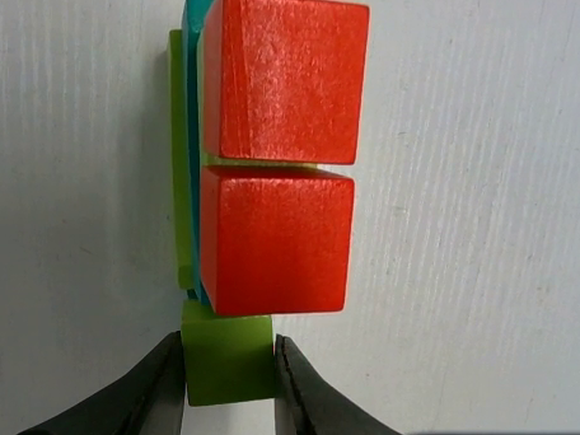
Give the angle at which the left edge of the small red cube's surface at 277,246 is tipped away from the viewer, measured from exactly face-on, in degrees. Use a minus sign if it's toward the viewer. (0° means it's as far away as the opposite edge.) -14
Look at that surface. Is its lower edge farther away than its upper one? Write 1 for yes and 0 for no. 1
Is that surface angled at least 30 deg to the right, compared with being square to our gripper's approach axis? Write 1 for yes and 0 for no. 0
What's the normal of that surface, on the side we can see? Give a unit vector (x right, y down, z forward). x=0.26, y=0.17, z=-0.95
